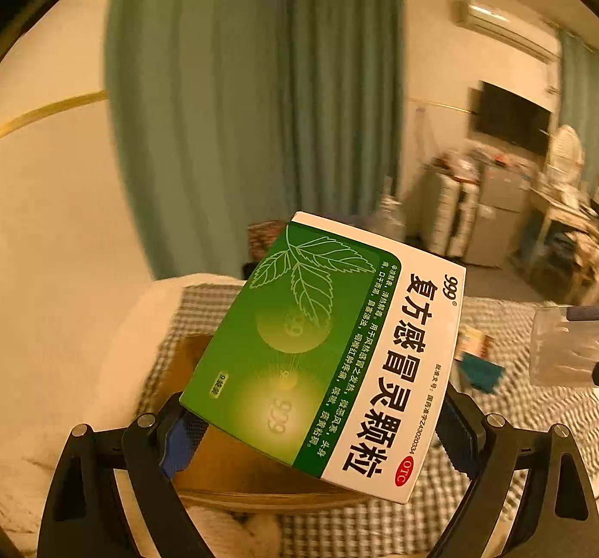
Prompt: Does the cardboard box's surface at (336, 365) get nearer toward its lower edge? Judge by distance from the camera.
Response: Yes.

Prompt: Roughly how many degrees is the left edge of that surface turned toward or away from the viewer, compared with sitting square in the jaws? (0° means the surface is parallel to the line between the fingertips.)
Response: Toward the viewer by 1 degree.

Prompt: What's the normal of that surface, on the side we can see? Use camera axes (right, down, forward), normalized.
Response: [-0.03, -0.51, -0.86]

